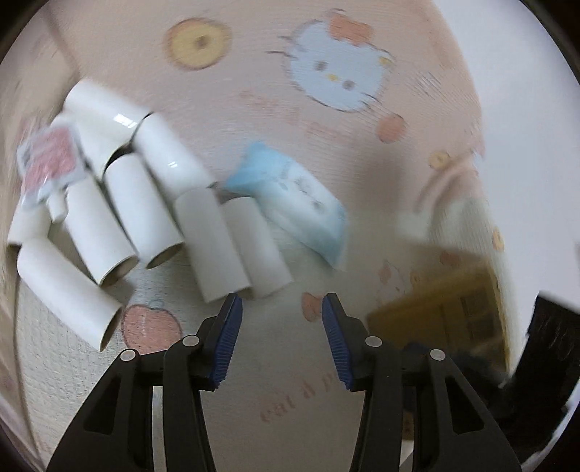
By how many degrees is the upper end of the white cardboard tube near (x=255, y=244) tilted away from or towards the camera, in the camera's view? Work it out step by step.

Ends: upper (x=236, y=197); lower (x=275, y=291)
Axis, lower to upper (right, down, forward): x=-0.40, y=-0.90, z=0.18
Result: away from the camera by 13 degrees

